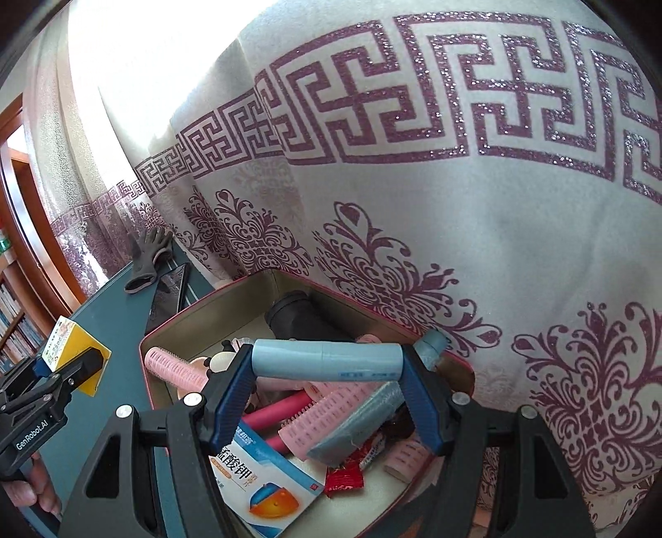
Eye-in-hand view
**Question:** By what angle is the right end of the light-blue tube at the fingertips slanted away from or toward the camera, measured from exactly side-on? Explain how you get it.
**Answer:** Ends: right <402, 363>; left <251, 356>
Axis, left to right (right, down, forward): [1.00, 0.03, -0.04]
Result: toward by 3°

